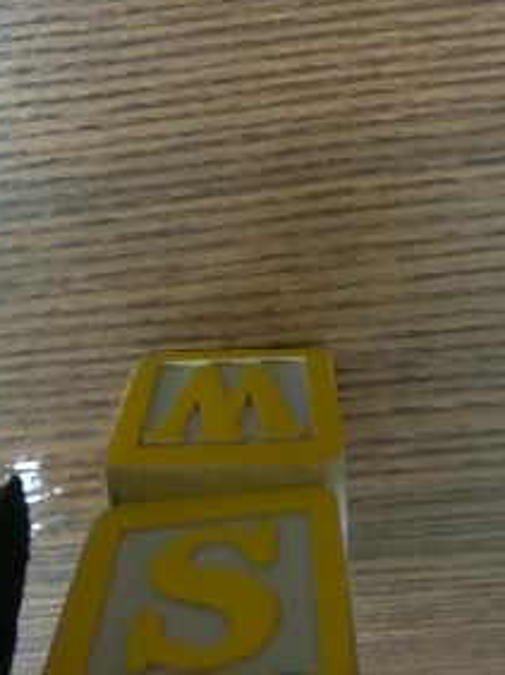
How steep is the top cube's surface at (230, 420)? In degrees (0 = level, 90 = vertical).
87 degrees
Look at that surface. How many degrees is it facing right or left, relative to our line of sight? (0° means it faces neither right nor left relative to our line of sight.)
5 degrees left
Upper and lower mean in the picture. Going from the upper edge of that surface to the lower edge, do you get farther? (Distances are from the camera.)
no
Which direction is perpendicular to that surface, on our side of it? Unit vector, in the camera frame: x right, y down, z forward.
x=-0.04, y=-0.87, z=-0.49
